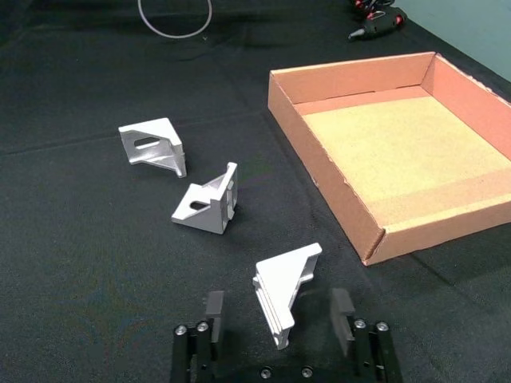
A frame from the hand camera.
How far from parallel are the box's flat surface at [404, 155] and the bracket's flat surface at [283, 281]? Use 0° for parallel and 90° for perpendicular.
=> 4 deg
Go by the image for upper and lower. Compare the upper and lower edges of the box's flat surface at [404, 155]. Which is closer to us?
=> lower
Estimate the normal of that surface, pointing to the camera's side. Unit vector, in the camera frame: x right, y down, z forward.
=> x=0.06, y=-0.65, z=-0.75
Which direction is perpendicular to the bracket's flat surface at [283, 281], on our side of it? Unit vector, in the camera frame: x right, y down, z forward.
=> x=0.01, y=-0.70, z=-0.72
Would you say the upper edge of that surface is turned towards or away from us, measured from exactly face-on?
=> away
